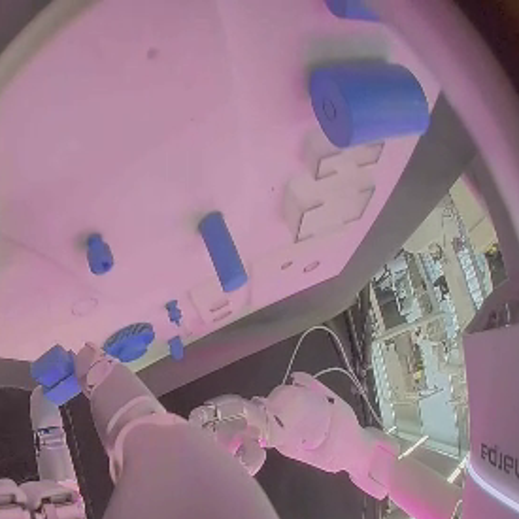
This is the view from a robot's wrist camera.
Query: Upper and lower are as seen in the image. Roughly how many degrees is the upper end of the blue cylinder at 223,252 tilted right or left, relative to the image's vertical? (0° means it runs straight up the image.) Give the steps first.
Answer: Ends: upper 207,215; lower 237,289
Result: Left by 22 degrees
